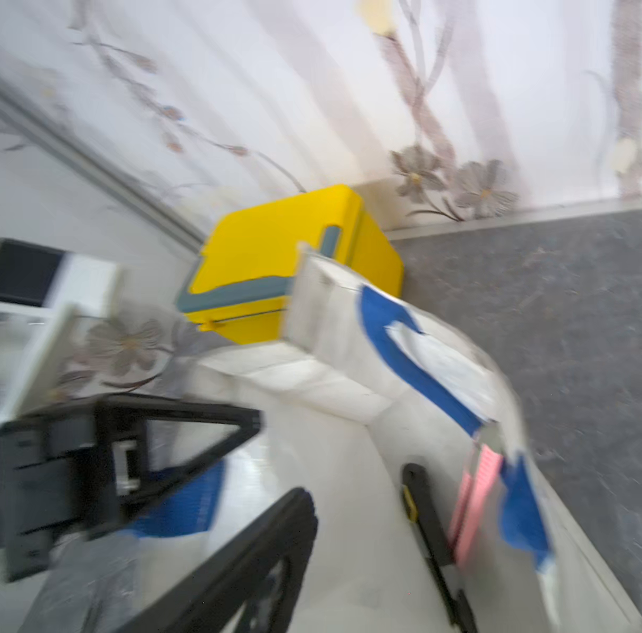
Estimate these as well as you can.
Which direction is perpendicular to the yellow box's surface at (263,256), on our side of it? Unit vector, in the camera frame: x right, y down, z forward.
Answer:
[-0.59, -0.49, -0.65]
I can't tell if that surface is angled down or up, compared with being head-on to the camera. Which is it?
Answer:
up
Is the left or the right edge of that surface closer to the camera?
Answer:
the right edge
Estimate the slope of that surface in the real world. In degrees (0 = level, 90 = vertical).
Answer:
1°
